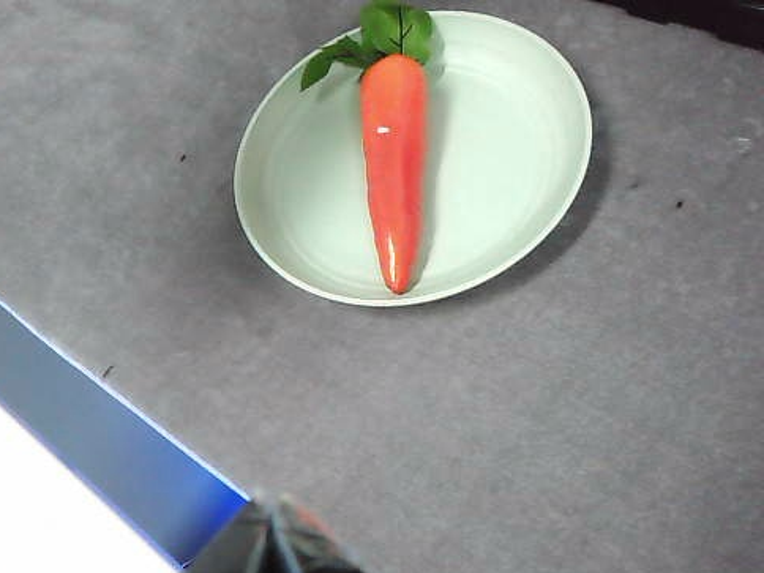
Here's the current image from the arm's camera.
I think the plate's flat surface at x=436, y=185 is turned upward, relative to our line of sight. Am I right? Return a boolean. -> True
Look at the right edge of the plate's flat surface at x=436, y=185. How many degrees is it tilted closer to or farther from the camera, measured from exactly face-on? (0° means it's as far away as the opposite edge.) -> Closer by 9 degrees.
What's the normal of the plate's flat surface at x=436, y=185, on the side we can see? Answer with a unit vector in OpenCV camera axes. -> x=-0.18, y=-0.49, z=-0.85
